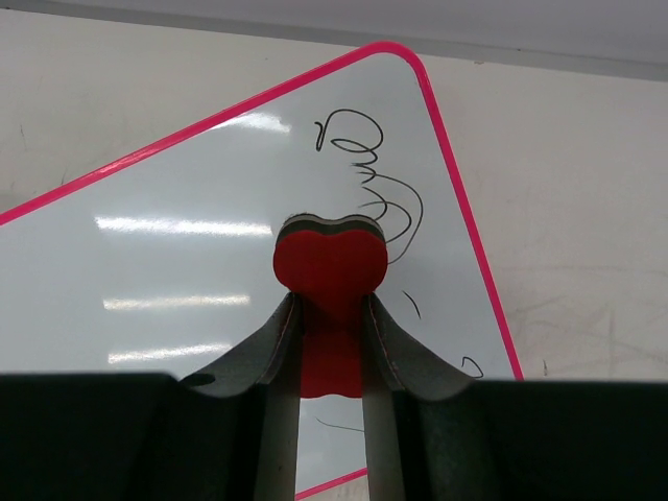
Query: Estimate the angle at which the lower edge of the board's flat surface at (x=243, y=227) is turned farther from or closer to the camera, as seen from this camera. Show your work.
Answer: Normal (right, down, forward): x=0.05, y=0.29, z=-0.95
Result: farther by 14°
